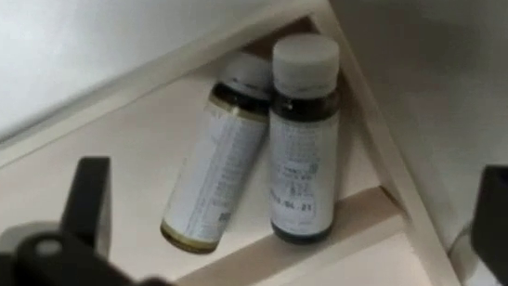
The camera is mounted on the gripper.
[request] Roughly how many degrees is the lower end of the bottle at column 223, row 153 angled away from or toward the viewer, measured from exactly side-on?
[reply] 15° away
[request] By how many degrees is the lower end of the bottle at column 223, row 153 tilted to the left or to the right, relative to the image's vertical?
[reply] 20° left
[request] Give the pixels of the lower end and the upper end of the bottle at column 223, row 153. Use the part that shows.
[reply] column 187, row 250 and column 258, row 57
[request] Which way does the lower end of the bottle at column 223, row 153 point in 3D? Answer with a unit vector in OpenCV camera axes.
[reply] [-0.34, 0.91, 0.23]
